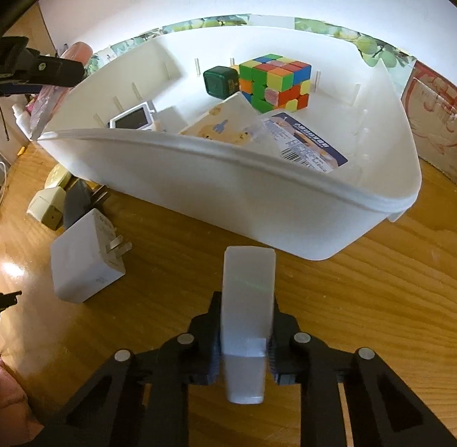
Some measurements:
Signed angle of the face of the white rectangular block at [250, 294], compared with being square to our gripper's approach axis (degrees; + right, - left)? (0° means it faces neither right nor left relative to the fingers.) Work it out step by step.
Normal (right, down, forward): x=-0.11, y=-0.20, z=-0.97
Fingers: x=0.07, y=-0.17, z=0.98
Result: -3

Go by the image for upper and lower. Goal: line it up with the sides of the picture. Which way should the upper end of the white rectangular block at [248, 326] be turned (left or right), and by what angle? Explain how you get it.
Ends: upper [251, 245]; lower [244, 404]
Result: Turn it left by 3°

